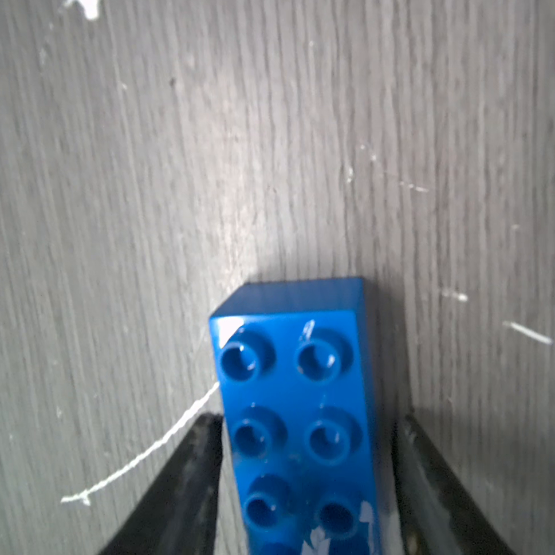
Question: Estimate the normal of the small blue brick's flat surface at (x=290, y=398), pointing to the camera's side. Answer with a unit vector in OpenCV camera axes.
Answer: x=-0.23, y=0.30, z=-0.93

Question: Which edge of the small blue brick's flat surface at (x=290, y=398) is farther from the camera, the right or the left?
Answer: The left edge.

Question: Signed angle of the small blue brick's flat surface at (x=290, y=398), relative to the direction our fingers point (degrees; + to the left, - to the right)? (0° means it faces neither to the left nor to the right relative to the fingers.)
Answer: 7

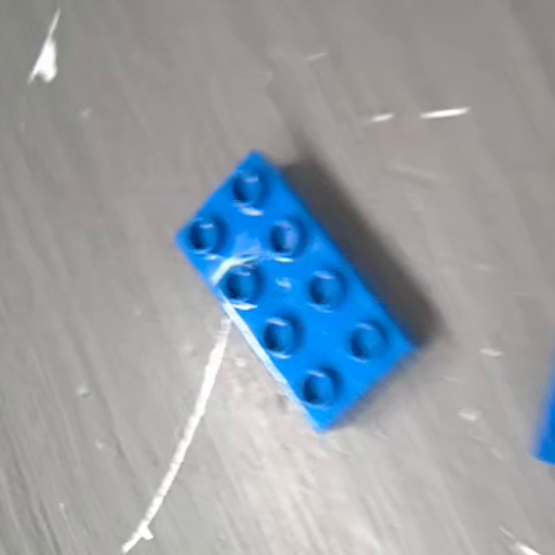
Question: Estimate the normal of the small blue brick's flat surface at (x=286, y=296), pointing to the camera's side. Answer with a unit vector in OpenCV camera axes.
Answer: x=-0.43, y=-0.08, z=-0.90

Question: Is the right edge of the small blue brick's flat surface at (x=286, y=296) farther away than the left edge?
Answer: No.

